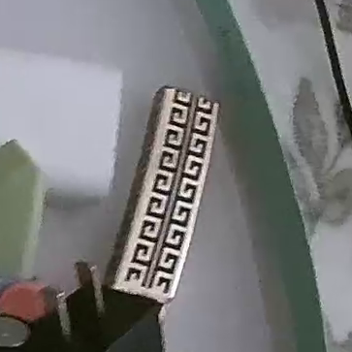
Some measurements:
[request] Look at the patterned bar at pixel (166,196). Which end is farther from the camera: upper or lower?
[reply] the upper end
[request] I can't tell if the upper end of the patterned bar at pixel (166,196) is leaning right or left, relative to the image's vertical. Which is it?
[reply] right
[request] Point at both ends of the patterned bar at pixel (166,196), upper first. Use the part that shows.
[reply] (184,89) and (139,301)
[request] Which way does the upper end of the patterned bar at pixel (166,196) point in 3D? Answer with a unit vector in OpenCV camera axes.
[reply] (0.18, -0.95, 0.25)
